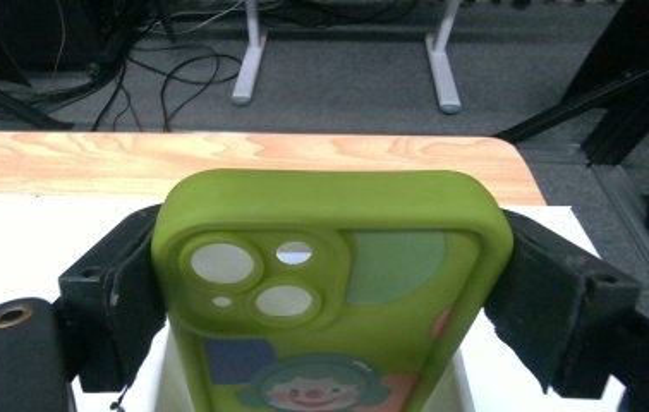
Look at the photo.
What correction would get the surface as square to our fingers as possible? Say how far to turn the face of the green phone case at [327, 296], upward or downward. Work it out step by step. Normal (right, down, forward): [0.13, 0.56, -0.82]
Fingers: [-0.11, -0.31, 0.94]
Result: Turn it 16° upward
